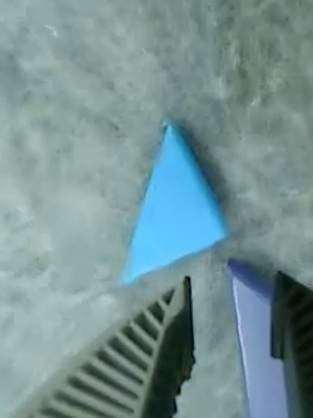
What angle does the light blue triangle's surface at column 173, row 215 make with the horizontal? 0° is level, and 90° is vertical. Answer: 4°
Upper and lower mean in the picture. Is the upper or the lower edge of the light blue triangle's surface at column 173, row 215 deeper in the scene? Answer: lower
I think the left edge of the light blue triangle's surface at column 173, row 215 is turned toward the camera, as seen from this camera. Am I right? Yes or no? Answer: no
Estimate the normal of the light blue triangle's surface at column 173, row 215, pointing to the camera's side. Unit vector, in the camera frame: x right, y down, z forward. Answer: (-0.23, 0.27, -0.94)
